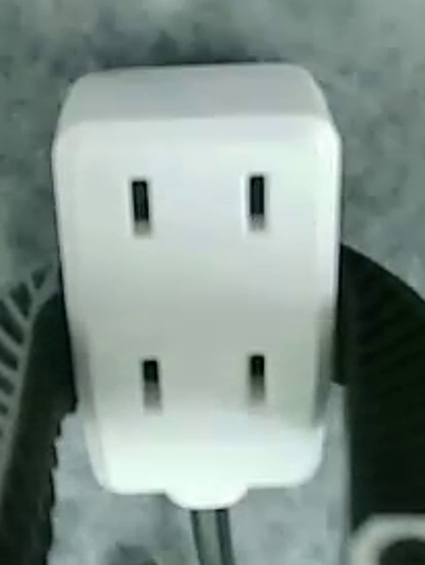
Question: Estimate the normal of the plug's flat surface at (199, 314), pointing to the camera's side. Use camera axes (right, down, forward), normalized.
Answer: (0.03, 0.56, -0.83)

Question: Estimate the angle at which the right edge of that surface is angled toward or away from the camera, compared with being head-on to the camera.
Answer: 2 degrees away

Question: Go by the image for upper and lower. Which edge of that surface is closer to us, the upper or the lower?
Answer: upper

